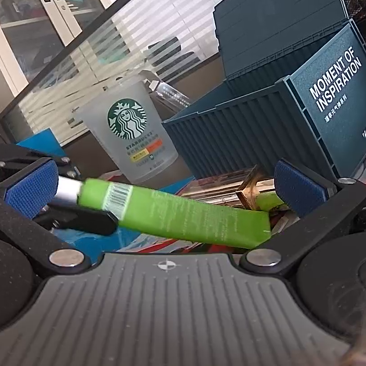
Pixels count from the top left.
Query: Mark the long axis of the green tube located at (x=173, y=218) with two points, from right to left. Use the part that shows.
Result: (x=269, y=238) and (x=78, y=190)
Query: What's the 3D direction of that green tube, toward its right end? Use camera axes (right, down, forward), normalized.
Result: x=0.97, y=0.25, z=0.04
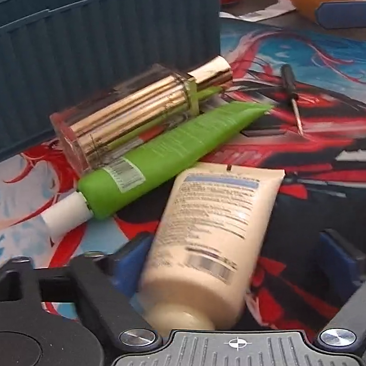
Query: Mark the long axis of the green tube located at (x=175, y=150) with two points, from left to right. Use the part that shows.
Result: (x=86, y=205) and (x=265, y=96)
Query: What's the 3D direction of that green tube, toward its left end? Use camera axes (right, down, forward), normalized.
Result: x=-0.77, y=0.52, z=-0.37
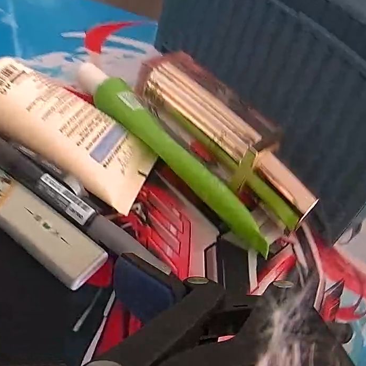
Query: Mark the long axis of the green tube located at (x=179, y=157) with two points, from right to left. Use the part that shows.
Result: (x=269, y=254) and (x=80, y=68)
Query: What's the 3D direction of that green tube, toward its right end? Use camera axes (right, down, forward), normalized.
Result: x=0.69, y=0.68, z=-0.24
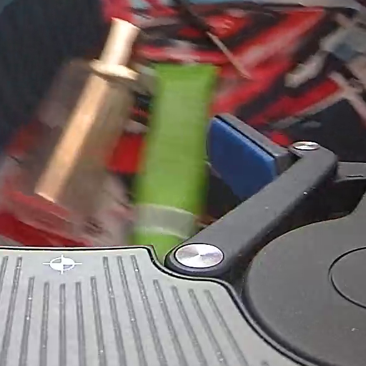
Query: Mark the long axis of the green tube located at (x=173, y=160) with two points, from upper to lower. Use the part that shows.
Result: (x=182, y=62) and (x=160, y=257)
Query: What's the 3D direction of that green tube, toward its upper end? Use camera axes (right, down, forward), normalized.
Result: x=0.07, y=-0.87, z=0.49
